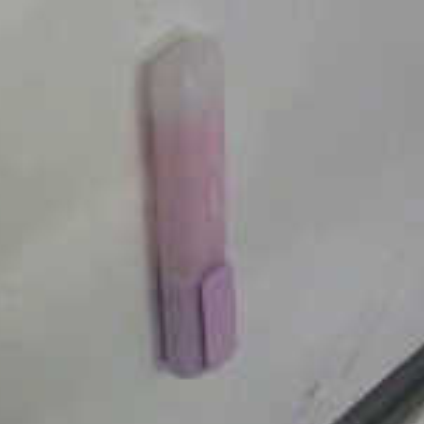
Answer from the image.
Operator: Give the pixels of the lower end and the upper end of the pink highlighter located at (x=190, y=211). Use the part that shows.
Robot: (x=203, y=376) and (x=176, y=38)
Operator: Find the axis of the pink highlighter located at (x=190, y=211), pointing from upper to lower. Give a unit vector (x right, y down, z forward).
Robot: [0.08, 0.85, 0.51]
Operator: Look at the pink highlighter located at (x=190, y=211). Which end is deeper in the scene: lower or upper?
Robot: The lower end
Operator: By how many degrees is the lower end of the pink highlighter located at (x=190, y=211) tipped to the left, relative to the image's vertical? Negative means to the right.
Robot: -5
